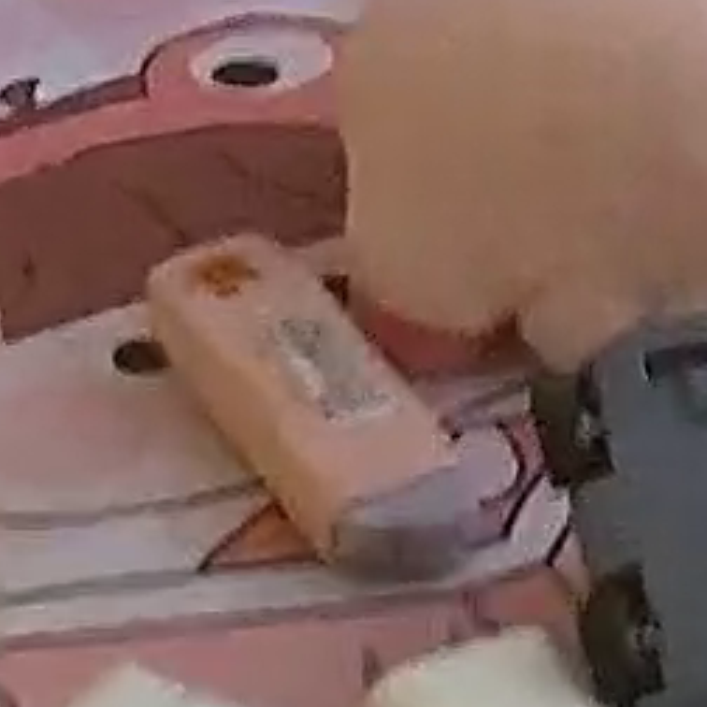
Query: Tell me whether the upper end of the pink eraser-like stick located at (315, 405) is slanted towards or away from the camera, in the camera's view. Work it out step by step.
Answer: Ends: upper (184, 245); lower (445, 566)
Axis, lower to upper (right, down, forward): x=-0.49, y=-0.59, z=0.64
Result: away
